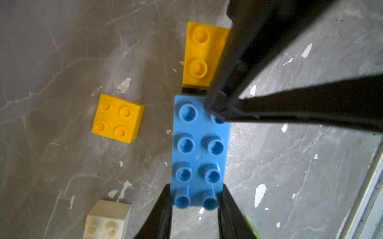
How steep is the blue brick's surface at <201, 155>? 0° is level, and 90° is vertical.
6°
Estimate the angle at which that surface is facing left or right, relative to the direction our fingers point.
1° right
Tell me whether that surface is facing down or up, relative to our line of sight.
down
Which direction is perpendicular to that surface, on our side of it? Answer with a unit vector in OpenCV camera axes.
[0.02, 0.19, -0.98]
